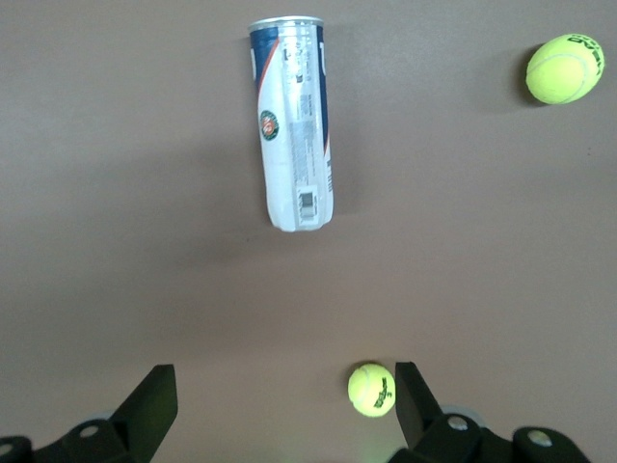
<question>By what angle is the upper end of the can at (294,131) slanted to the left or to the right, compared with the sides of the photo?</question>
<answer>to the left by 4°</answer>
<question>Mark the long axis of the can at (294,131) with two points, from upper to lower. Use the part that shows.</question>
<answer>(285,16) and (302,230)</answer>
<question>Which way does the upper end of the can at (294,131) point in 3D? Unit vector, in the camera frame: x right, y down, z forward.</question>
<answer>x=-0.07, y=-0.95, z=-0.32</answer>
